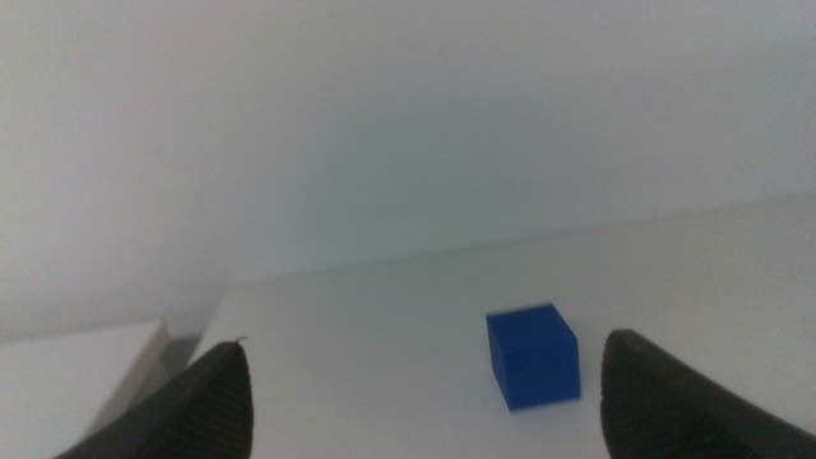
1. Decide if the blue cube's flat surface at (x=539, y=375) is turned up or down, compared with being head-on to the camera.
Down
